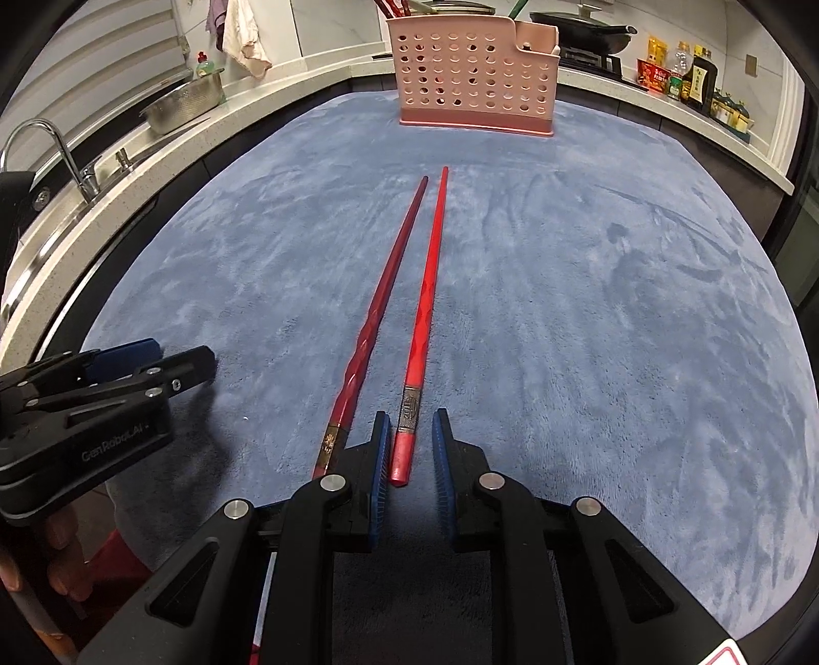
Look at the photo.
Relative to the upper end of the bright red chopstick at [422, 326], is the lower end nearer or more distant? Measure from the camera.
Nearer
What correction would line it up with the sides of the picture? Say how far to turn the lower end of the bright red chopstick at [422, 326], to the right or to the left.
Turn it right by 9°
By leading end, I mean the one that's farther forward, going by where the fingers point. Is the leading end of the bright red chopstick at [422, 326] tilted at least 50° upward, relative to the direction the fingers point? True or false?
False
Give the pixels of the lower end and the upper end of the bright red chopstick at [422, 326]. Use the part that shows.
[397, 487] and [446, 166]
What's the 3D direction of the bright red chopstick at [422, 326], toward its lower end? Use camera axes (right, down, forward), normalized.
(-0.15, 0.81, -0.57)
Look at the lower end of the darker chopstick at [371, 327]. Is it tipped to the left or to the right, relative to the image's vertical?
Left
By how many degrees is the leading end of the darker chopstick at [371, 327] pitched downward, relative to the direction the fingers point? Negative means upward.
-43
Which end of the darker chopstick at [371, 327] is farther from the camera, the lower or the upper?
Upper
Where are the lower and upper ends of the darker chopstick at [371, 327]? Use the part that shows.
[323, 481] and [426, 176]
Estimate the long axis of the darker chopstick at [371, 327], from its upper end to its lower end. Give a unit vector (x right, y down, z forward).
(-0.20, 0.81, -0.55)
